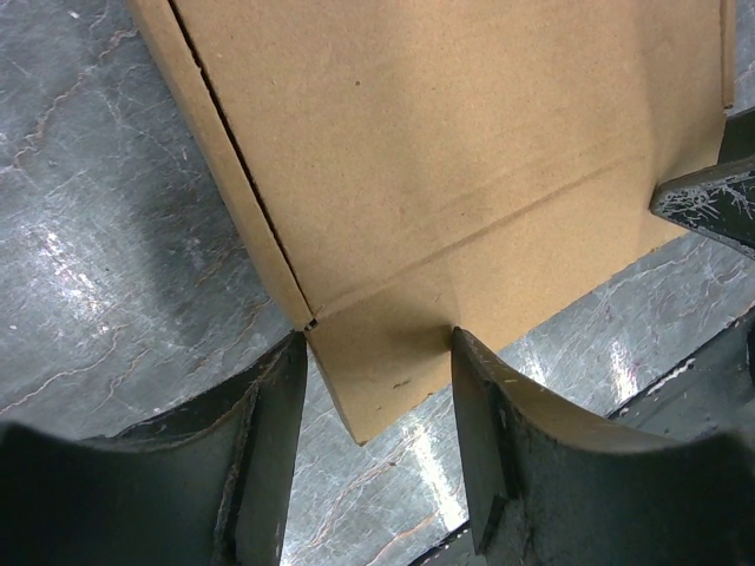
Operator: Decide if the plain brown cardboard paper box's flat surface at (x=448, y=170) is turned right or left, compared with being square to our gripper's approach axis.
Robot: right
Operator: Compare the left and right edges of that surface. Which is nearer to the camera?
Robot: left
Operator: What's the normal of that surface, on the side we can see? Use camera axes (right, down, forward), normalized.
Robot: (0.41, 0.24, -0.88)
